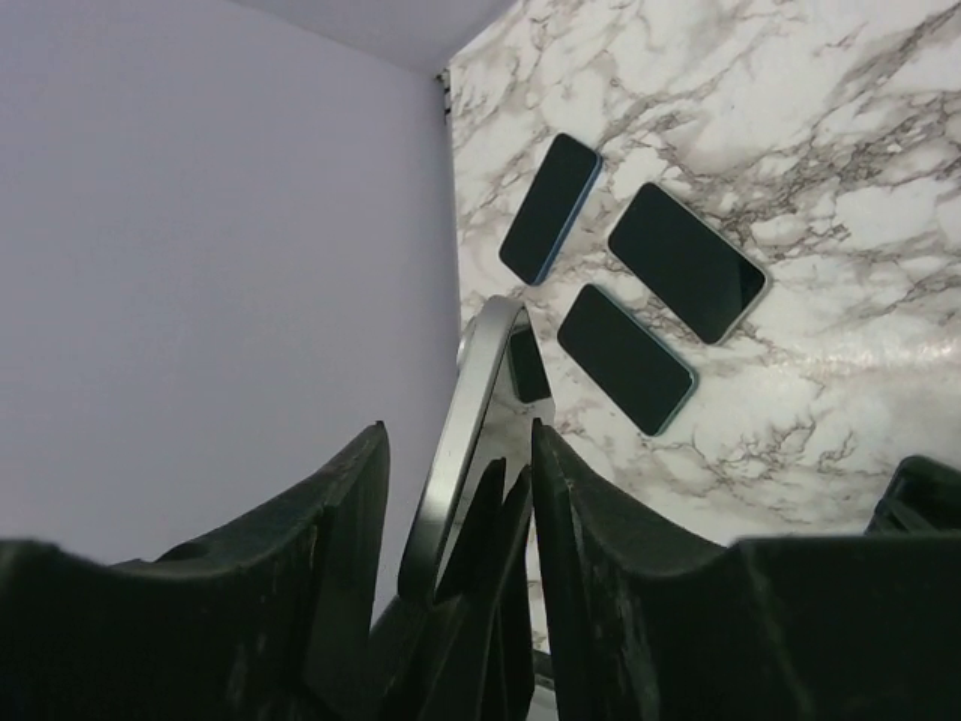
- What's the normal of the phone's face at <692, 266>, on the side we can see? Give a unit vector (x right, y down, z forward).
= (-0.77, -0.01, -0.64)
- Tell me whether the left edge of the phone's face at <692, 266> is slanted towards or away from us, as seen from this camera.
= Away.
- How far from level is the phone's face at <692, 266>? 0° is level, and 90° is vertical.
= 2°.
